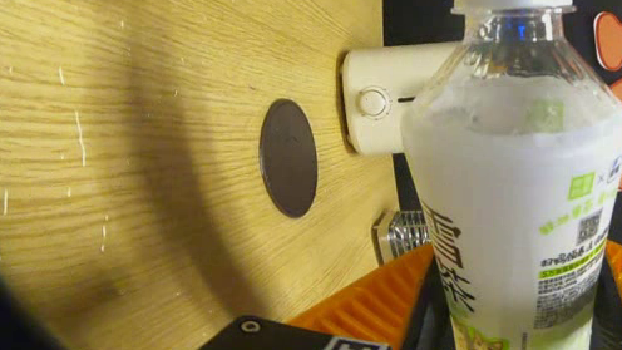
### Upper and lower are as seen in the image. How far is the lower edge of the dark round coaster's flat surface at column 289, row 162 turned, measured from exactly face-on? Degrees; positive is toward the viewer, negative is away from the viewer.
5

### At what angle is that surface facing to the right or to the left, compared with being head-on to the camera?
63° to the right

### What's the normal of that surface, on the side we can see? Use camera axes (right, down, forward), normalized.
[0.91, -0.04, -0.41]

